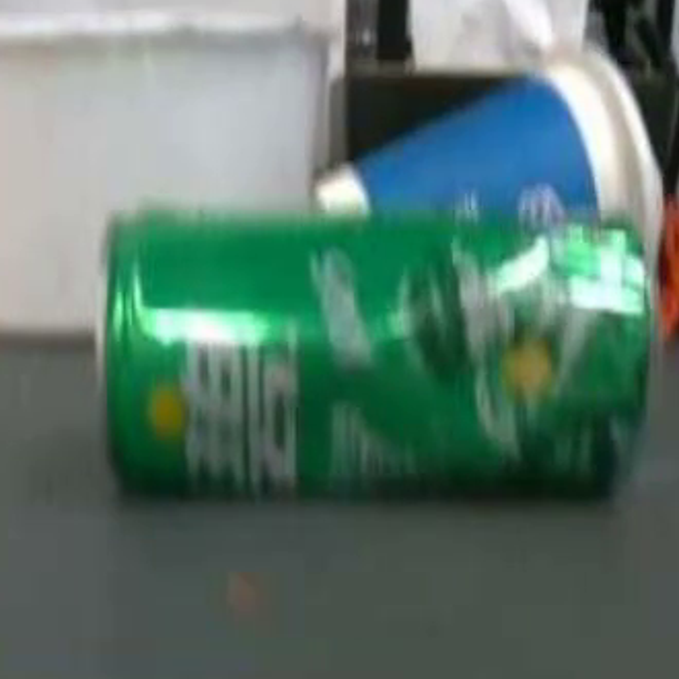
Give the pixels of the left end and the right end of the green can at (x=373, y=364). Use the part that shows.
(x=101, y=365) and (x=654, y=363)

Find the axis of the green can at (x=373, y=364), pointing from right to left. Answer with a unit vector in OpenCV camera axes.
x=-1.00, y=0.00, z=-0.03

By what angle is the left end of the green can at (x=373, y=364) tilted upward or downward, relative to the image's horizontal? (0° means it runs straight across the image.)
0 degrees

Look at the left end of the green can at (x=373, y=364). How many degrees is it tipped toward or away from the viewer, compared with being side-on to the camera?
4 degrees toward

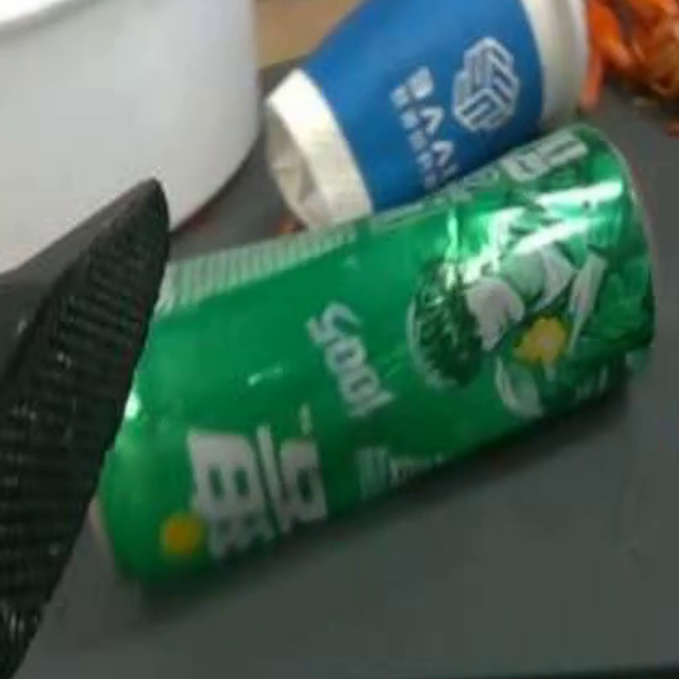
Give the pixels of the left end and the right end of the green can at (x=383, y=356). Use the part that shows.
(x=95, y=479) and (x=649, y=240)

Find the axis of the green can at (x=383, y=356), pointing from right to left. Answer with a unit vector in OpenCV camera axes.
x=-0.96, y=0.29, z=-0.04

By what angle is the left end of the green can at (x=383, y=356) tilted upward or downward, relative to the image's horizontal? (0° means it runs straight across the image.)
23 degrees down

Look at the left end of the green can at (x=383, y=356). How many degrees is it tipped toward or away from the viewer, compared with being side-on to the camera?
6 degrees toward

